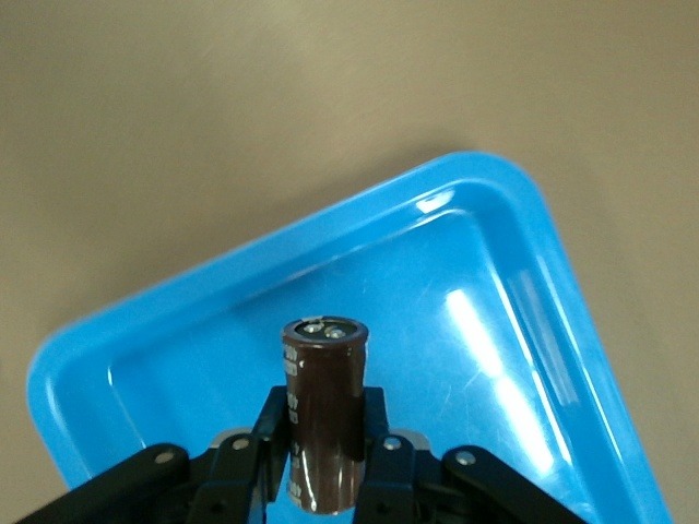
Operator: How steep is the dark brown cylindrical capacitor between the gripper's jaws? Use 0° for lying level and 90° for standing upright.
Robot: 1 degree
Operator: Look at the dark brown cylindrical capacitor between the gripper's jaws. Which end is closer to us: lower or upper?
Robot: Upper
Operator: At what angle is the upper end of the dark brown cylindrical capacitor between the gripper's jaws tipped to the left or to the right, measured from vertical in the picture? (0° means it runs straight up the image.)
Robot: 1 degree left
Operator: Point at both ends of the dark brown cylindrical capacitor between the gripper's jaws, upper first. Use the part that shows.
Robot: (322,317) and (326,513)
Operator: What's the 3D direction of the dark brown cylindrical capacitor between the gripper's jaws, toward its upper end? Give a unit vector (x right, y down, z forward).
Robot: [-0.01, -0.99, -0.10]
